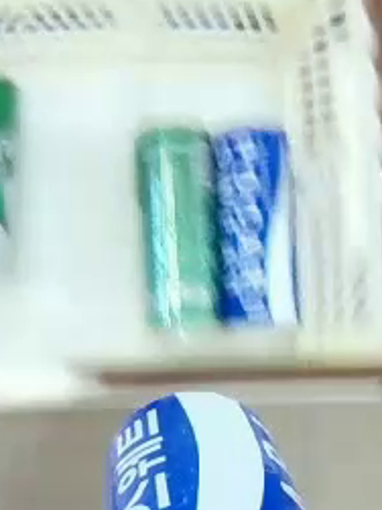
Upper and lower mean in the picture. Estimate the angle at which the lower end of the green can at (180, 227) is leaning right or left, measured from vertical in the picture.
3° right
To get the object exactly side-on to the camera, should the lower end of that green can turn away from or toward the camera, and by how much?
turn it 14° away from the camera
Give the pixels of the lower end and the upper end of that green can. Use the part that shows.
(185, 328) and (175, 127)
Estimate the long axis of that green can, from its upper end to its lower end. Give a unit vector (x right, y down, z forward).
x=0.05, y=0.98, z=-0.19
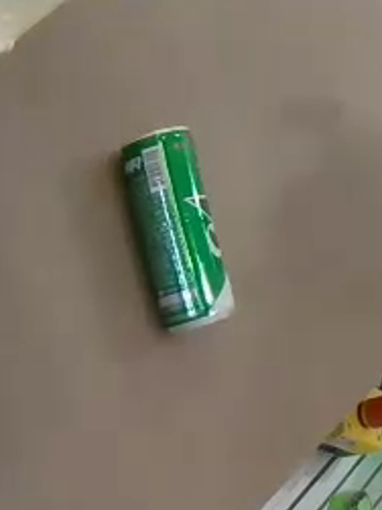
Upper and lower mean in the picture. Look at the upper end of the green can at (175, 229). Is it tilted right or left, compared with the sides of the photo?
left
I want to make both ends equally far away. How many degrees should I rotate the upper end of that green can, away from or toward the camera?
turn it 3° toward the camera
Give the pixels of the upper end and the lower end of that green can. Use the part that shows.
(151, 132) and (204, 325)
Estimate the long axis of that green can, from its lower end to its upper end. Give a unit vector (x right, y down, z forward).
x=-0.29, y=-0.96, z=0.02
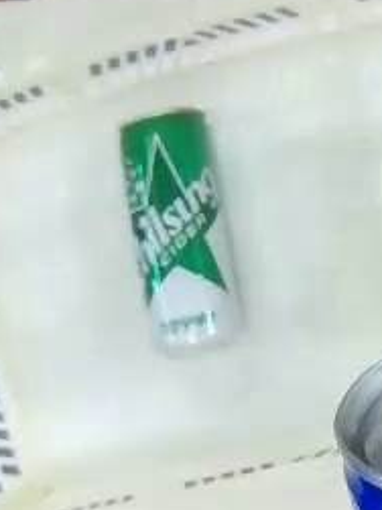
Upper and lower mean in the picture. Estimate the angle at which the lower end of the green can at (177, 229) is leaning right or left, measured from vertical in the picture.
8° right
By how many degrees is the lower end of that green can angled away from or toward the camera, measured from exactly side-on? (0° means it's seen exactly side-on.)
5° toward
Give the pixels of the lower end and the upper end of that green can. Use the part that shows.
(196, 346) and (163, 112)
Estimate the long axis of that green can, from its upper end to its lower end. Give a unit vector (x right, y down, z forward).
x=0.16, y=0.99, z=-0.05
